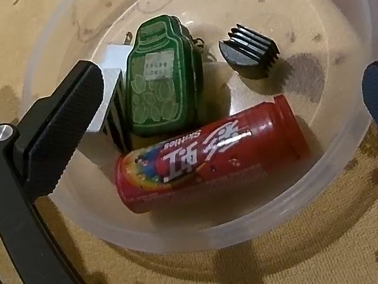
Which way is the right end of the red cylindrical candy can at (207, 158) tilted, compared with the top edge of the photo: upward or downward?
up
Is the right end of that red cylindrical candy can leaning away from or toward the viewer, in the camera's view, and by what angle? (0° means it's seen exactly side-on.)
toward by 16 deg
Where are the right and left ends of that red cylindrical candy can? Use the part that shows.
(297, 122) and (115, 184)
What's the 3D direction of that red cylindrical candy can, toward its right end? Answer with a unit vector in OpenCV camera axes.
[0.90, -0.34, -0.29]
